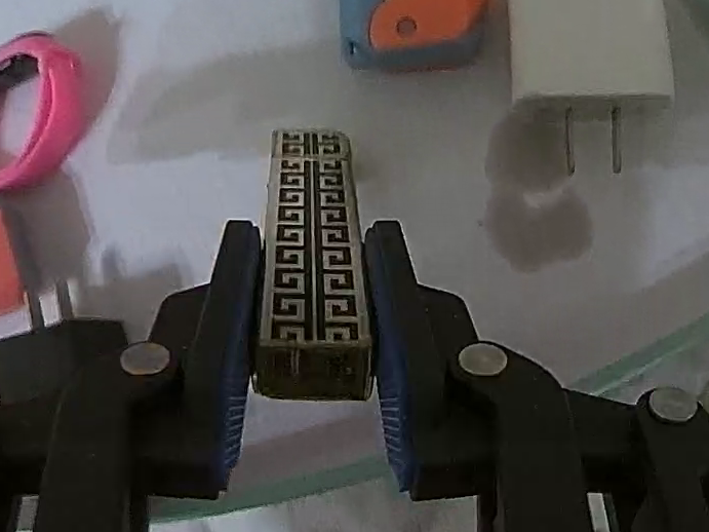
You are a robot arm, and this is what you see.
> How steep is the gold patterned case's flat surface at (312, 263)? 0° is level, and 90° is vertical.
55°
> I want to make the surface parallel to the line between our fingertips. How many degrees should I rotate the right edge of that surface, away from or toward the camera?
turn it away from the camera by 1°
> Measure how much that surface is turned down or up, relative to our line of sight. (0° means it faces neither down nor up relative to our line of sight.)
up by 57°
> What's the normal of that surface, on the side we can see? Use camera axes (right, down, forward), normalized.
x=0.02, y=-0.83, z=-0.55
